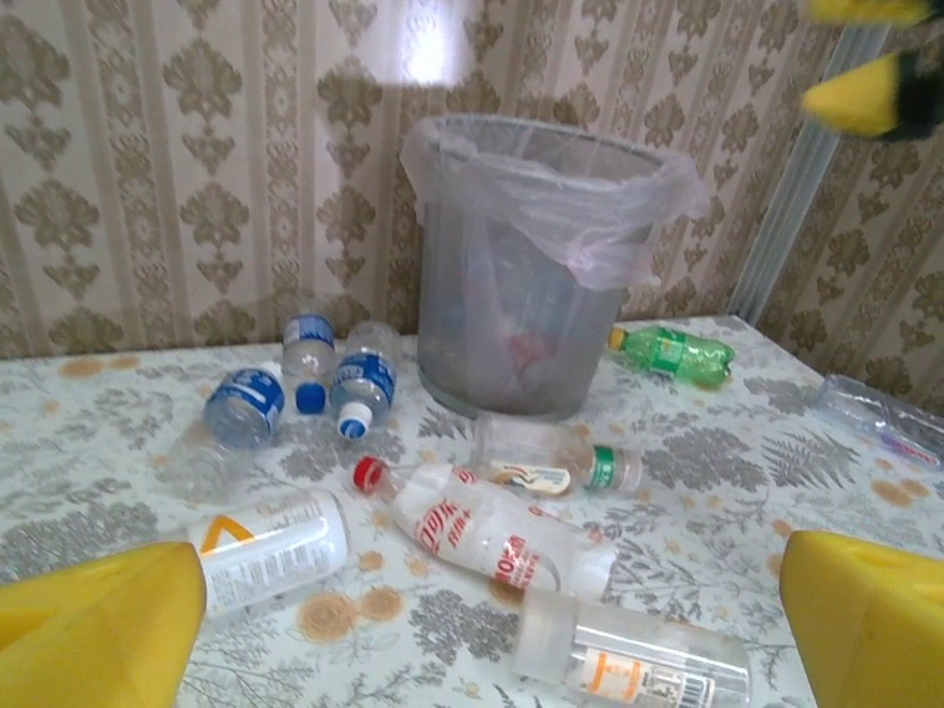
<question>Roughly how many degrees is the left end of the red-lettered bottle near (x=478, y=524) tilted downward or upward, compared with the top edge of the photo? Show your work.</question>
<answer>Ends: left (x=355, y=468); right (x=607, y=582)
Result: up by 24 degrees</answer>
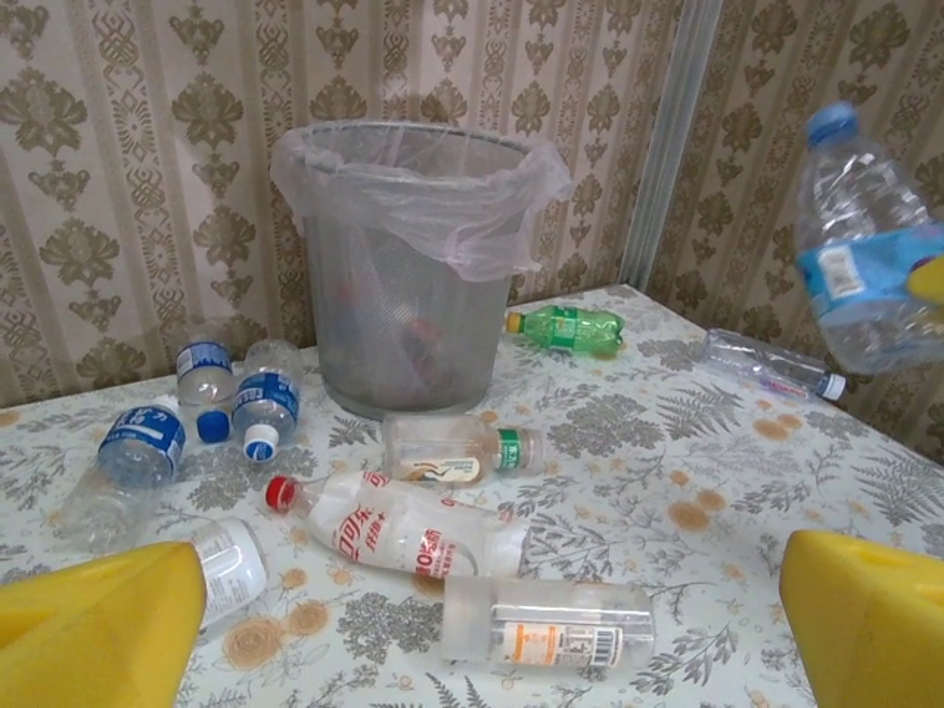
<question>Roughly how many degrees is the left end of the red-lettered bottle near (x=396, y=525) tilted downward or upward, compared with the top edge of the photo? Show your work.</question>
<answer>Ends: left (x=267, y=490); right (x=523, y=559)
Result: up by 15 degrees</answer>
